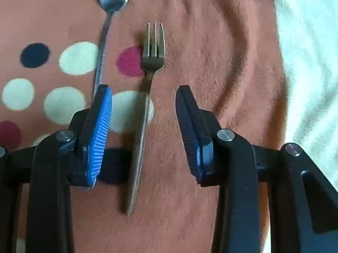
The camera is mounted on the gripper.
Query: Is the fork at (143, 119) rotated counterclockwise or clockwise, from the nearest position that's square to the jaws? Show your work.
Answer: Ends: upper (157, 22); lower (127, 214)
Axis, lower to upper (right, down, forward): (0.11, -0.98, 0.14)
Fingers: (-0.12, -0.61, 0.78)
Result: CW
